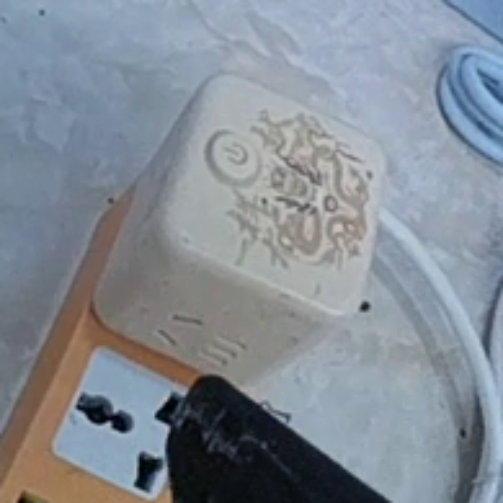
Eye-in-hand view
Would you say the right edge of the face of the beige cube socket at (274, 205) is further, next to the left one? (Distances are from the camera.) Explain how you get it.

Normal (right, down, forward): (0.40, -0.39, -0.83)
Result: yes

